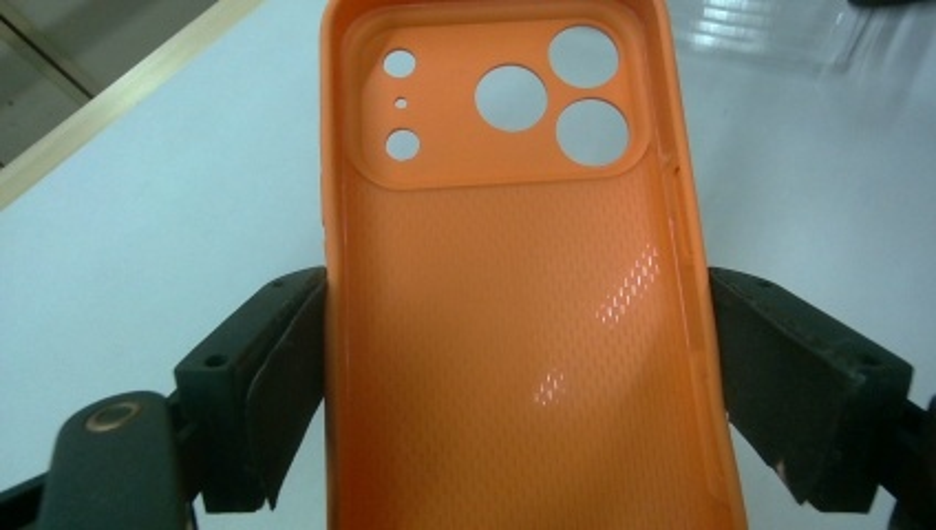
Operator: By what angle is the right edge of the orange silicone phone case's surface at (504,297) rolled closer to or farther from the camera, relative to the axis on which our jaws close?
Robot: 0°
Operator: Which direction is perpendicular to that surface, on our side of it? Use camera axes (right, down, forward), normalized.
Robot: (0.00, -0.19, -0.98)
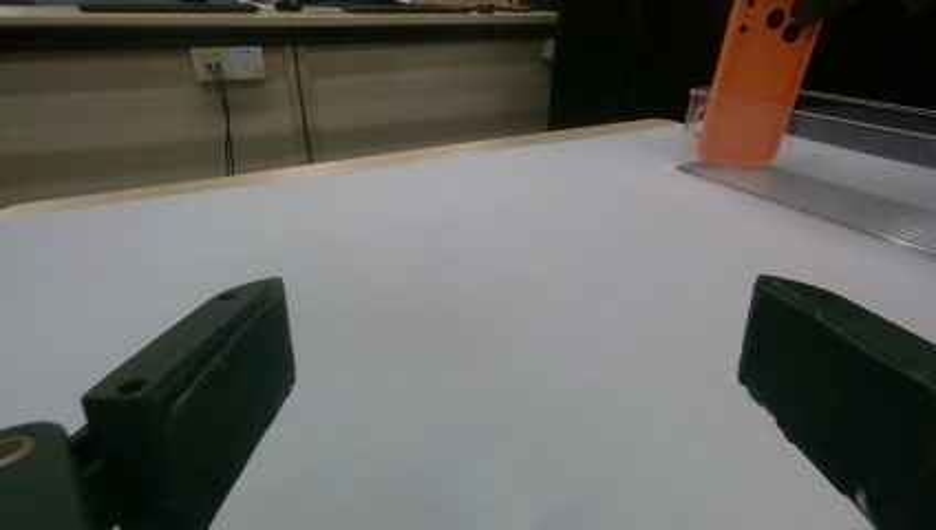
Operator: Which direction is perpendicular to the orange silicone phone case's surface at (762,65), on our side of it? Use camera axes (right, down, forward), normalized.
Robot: (-0.36, 0.33, -0.87)
